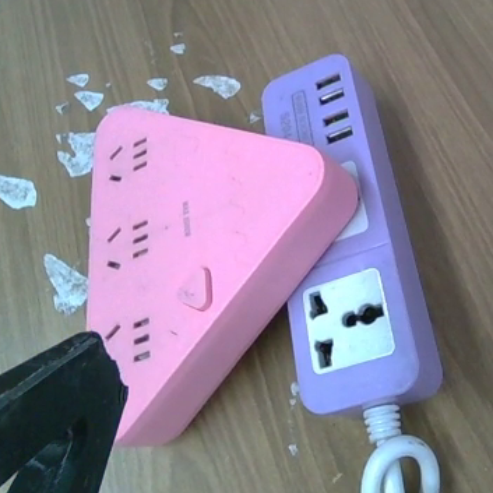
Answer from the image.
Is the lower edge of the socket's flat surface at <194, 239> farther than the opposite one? No.
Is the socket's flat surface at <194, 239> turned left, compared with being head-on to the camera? Yes.
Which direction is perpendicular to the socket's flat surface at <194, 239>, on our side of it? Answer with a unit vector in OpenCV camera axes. x=-0.56, y=-0.25, z=-0.79
